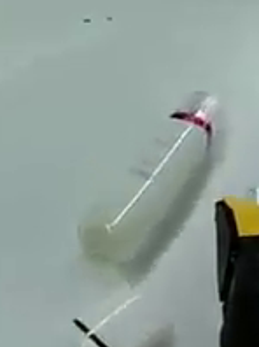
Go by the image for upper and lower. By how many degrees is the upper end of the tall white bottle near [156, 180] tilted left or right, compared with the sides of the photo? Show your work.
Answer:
Ends: upper [213, 96]; lower [94, 258]
Result: 36 deg right.
